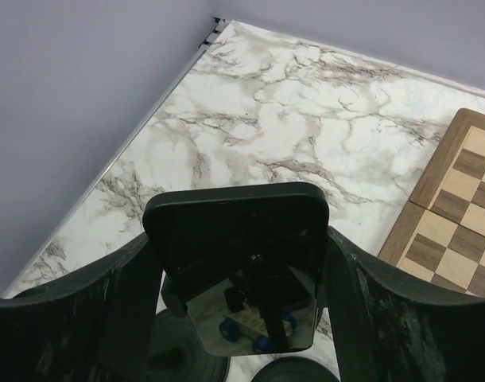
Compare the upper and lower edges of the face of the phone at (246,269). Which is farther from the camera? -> The lower edge.
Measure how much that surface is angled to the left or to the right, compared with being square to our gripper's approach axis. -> 0 deg.
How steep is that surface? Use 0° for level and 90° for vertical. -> 64 deg.
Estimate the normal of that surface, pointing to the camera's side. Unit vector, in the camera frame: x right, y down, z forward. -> x=-0.02, y=0.64, z=-0.77
